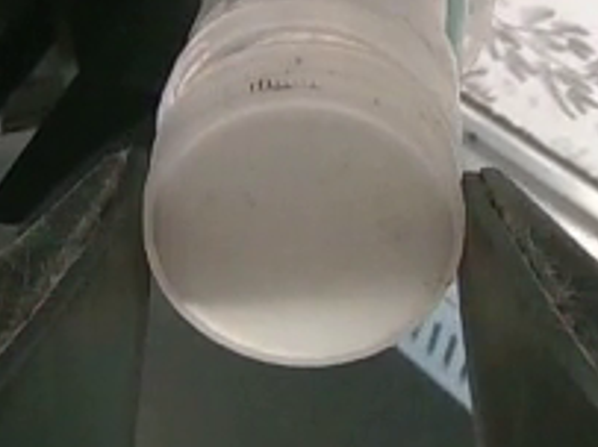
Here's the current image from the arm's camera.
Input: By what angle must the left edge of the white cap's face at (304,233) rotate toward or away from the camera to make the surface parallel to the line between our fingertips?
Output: turn it away from the camera by 1°
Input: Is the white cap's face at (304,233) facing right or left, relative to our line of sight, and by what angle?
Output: 0°
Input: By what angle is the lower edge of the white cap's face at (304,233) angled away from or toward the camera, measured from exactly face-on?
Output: away from the camera by 37°
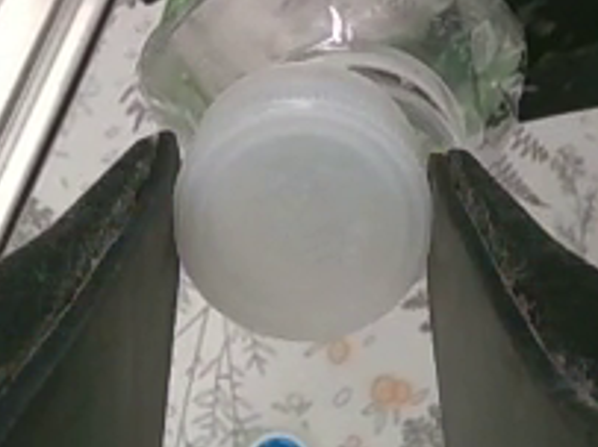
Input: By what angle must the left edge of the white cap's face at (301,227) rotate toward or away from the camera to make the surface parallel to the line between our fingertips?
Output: 0°
